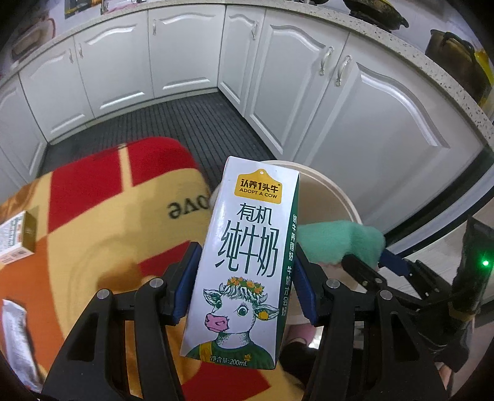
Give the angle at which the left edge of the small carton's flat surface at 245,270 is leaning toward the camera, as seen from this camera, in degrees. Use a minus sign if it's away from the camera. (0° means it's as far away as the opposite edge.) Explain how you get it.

Normal (right, down, forward): x=0.09, y=-0.42, z=-0.90
Result: 5

